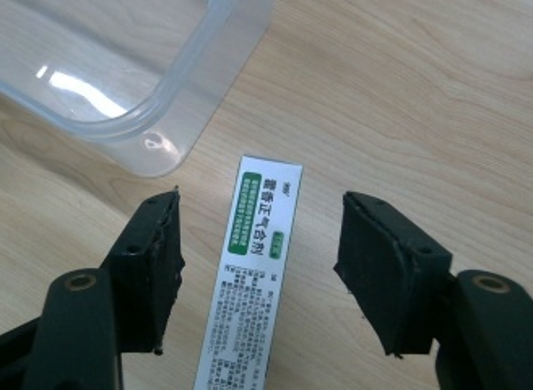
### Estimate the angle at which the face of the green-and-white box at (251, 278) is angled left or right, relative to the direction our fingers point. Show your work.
Normal (right, down, forward): (0.05, -0.18, -0.98)
Fingers: (-0.10, -0.31, 0.95)
Result: left by 4°

